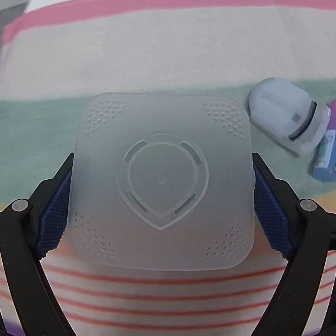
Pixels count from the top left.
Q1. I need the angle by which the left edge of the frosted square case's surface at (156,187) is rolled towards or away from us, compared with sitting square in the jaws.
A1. 1° away

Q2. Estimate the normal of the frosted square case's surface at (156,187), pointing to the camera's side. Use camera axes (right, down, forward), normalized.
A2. (0.01, -0.08, -1.00)

